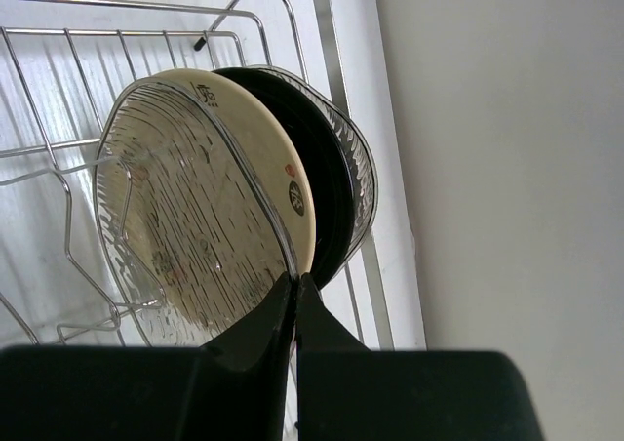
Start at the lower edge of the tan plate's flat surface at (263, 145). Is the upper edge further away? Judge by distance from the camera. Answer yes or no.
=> no
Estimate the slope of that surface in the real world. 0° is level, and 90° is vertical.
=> 70°
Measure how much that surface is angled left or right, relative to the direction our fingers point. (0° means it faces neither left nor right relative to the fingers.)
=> left by 28°
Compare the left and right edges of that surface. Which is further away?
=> left
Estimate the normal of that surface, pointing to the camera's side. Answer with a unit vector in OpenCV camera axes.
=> [-0.43, 0.31, -0.85]
